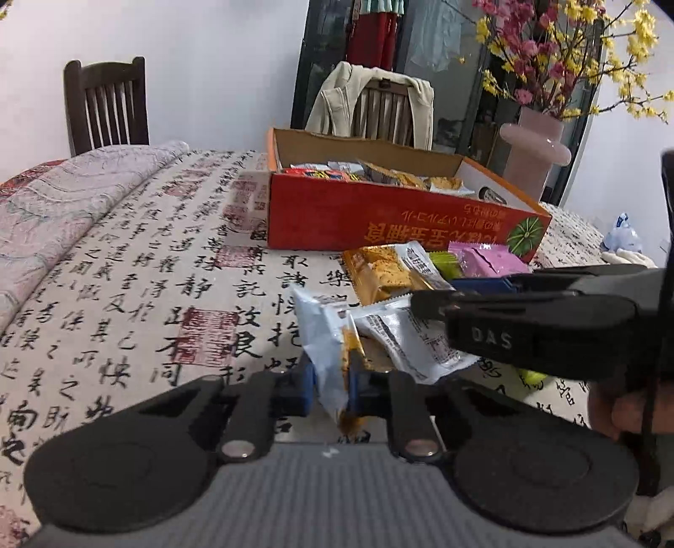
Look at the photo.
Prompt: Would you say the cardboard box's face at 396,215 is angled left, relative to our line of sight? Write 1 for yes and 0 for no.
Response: 0

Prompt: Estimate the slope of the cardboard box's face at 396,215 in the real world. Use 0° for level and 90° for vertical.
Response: 88°.

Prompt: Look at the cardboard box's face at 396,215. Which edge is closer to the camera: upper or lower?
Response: The upper edge.

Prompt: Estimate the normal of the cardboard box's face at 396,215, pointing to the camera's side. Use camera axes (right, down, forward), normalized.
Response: x=0.18, y=0.63, z=-0.76

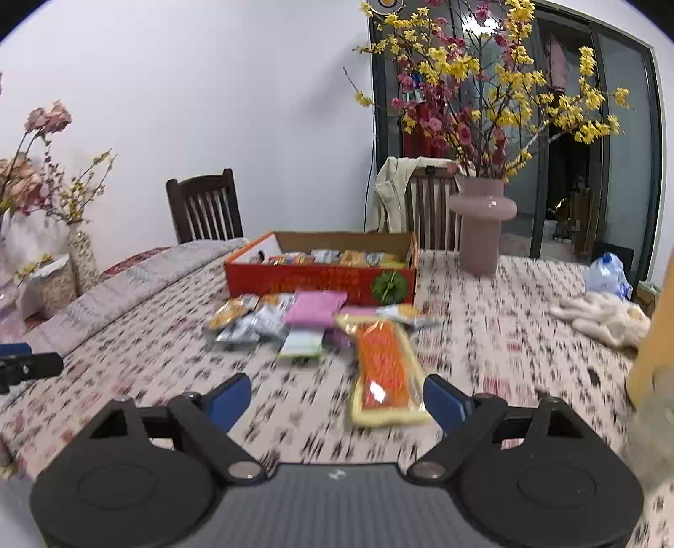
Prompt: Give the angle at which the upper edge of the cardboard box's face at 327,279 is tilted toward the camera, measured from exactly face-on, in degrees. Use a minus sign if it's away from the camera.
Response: 24

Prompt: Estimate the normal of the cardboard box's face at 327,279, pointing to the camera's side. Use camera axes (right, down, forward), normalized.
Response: x=-0.20, y=0.38, z=-0.90

